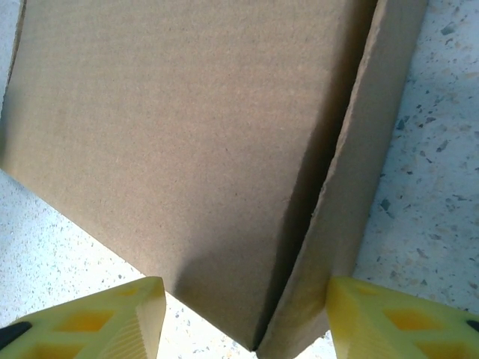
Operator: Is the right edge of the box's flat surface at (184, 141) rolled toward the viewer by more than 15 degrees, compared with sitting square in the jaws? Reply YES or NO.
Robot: YES
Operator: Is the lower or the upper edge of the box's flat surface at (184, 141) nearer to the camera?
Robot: Lower.
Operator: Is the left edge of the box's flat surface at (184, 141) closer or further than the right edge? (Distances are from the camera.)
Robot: Further.
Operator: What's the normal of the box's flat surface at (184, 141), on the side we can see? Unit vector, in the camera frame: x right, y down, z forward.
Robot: x=-0.60, y=-0.10, z=-0.80
